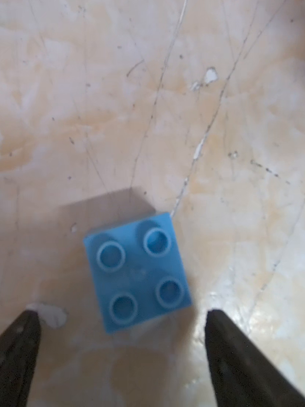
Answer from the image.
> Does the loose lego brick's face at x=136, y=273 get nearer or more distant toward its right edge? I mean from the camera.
more distant
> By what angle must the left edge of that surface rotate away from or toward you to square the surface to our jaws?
turn it away from me by 4°
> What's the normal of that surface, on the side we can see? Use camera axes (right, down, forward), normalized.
x=0.20, y=0.01, z=-0.98
